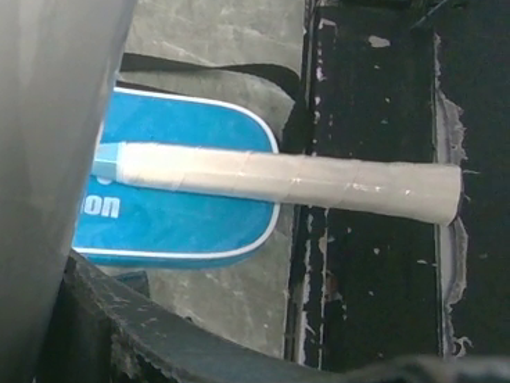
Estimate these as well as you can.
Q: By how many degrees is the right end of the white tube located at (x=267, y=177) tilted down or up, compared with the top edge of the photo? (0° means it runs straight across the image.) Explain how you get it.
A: Ends: right (x=460, y=196); left (x=116, y=162)
Result: 6° down
